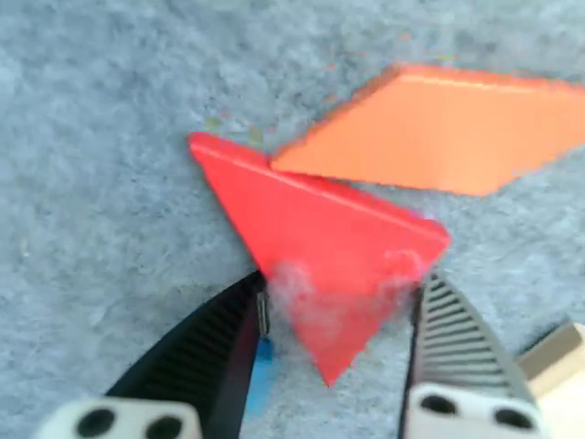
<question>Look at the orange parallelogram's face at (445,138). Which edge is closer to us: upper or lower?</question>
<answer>upper</answer>
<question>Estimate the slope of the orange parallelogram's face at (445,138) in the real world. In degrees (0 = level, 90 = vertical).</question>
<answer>8 degrees</answer>
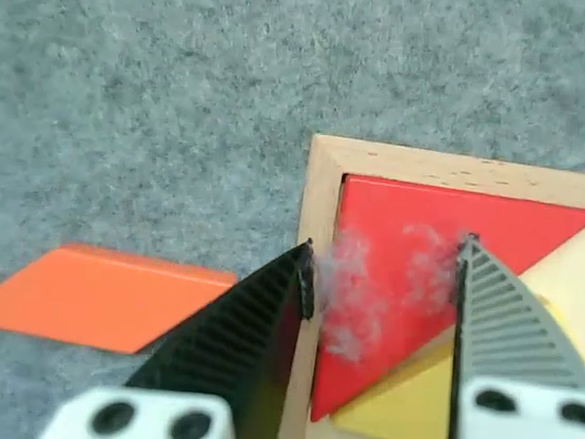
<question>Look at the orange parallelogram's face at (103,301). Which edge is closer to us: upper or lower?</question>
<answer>upper</answer>
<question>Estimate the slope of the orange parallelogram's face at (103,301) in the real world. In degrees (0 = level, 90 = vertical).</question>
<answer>2 degrees</answer>
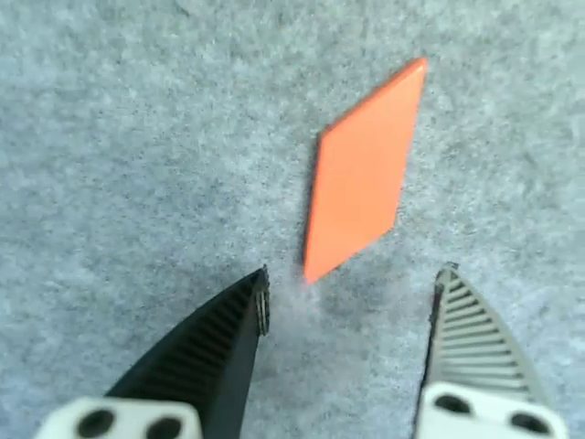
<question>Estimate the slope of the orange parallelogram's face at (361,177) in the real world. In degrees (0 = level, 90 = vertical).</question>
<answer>5 degrees</answer>
